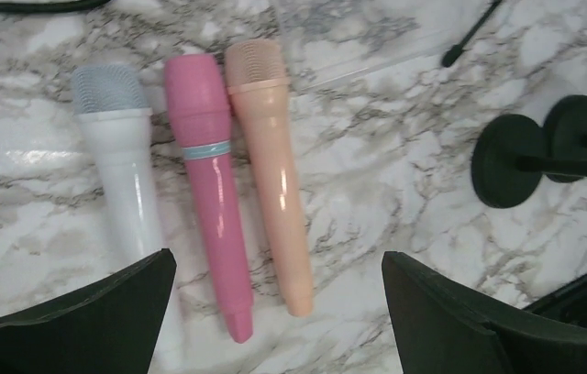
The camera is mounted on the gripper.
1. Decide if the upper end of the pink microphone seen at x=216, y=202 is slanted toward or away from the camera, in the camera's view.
Toward.
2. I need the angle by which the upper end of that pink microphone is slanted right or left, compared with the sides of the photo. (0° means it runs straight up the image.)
Left by 12°.
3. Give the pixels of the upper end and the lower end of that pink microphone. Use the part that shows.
x=185, y=55 and x=246, y=341
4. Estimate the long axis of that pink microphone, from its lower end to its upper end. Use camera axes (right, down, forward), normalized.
[-0.13, -0.96, -0.26]
